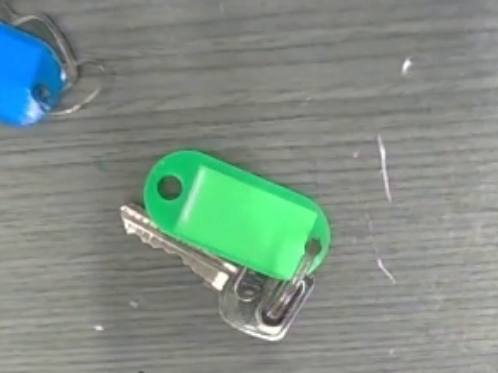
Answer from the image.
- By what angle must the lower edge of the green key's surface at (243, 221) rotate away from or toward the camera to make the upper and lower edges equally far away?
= turn it toward the camera by 3 deg
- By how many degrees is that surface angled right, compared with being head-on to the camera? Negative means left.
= -1
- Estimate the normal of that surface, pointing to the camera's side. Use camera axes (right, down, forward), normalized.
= x=0.00, y=0.01, z=-1.00
